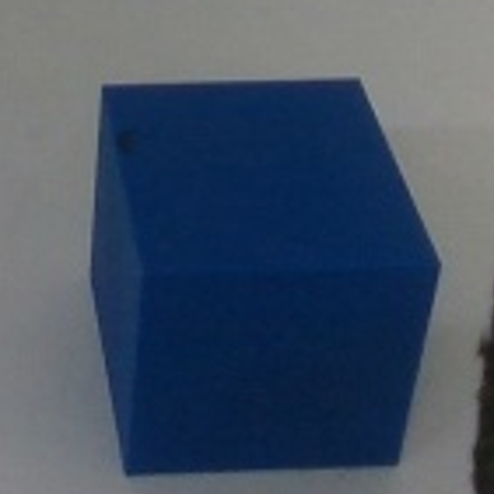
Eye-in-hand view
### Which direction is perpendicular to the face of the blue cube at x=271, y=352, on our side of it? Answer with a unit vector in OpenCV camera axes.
x=0.19, y=0.69, z=-0.69

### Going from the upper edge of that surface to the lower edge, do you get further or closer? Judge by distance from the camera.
Further

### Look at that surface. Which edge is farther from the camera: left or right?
The right edge

